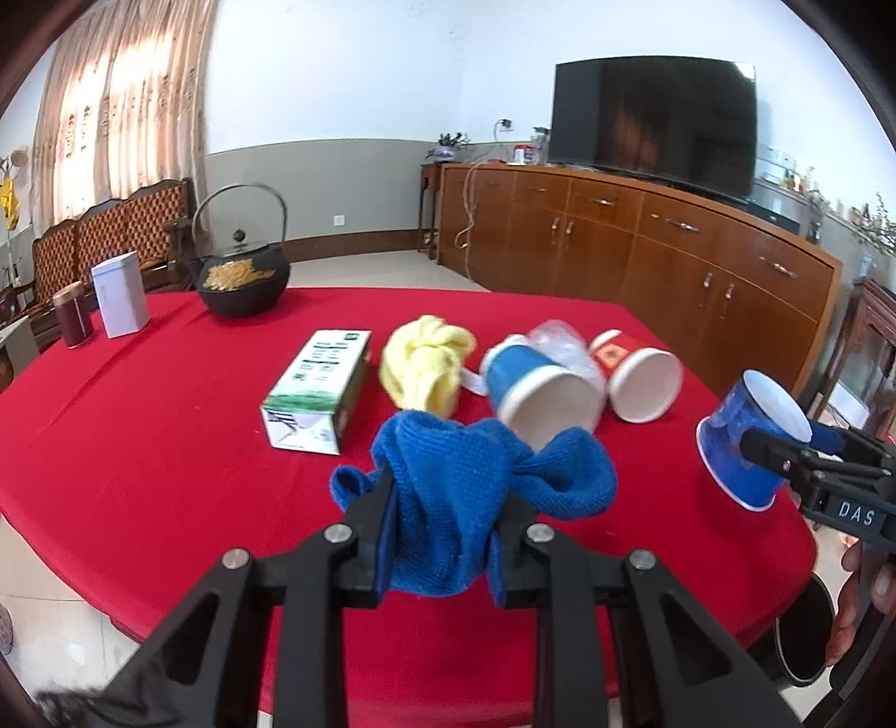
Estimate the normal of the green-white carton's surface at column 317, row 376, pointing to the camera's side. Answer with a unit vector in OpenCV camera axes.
(0.06, -0.87, -0.48)
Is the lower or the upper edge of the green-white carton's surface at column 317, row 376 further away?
The upper edge.
